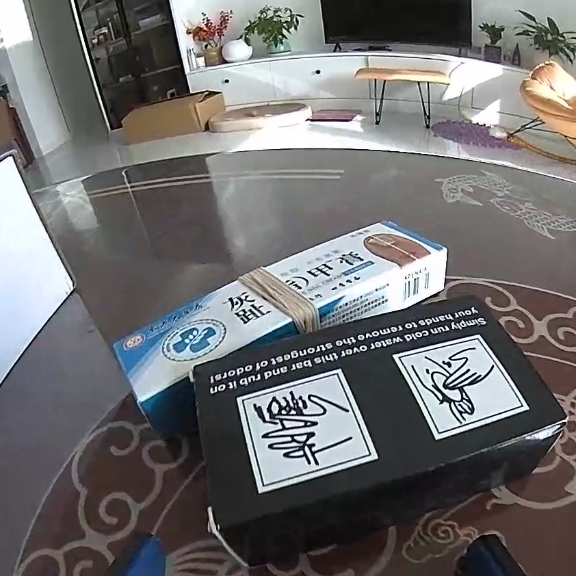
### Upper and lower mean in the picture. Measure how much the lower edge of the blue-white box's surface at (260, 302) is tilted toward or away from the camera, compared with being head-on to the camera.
57 degrees toward

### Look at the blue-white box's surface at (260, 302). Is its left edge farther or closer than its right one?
farther

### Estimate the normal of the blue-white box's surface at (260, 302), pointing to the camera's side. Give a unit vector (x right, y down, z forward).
(-0.16, -0.84, -0.52)

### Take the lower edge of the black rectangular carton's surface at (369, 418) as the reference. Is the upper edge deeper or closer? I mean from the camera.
deeper

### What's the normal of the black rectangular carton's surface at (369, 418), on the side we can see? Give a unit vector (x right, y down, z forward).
(-0.12, -0.79, -0.60)

